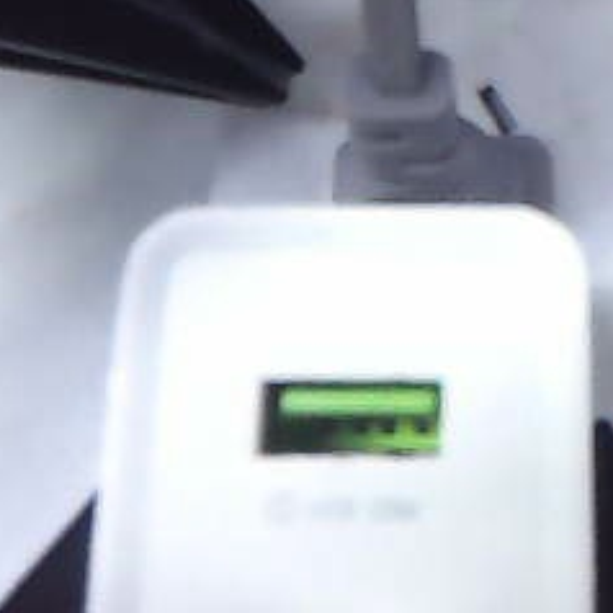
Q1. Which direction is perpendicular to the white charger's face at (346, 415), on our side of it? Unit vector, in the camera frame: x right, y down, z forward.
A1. (-0.21, -0.06, -0.98)

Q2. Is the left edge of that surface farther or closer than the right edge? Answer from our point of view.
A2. Farther

